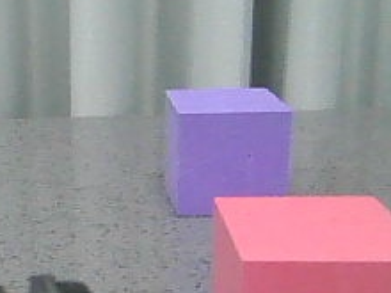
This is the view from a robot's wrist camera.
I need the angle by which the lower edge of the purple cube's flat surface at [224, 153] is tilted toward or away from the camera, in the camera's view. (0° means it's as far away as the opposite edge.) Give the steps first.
Normal (right, down, forward): x=0.18, y=0.29, z=-0.94
Result: 18° away
